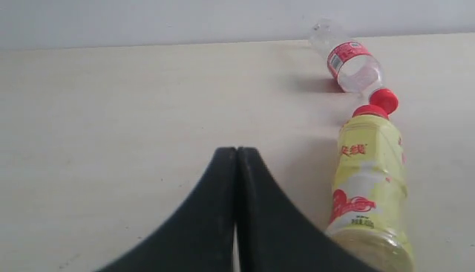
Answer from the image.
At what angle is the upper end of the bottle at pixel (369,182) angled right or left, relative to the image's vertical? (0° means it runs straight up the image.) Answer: 0°
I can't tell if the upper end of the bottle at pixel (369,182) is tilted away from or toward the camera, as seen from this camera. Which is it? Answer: Away
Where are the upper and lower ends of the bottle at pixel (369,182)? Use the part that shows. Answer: (369,105) and (369,269)
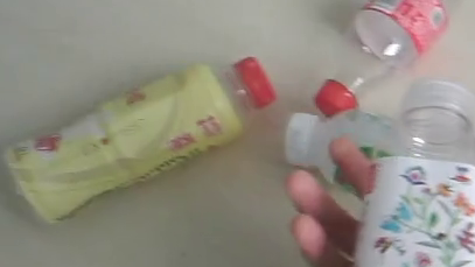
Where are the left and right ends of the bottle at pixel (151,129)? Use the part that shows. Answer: (19,192) and (266,75)
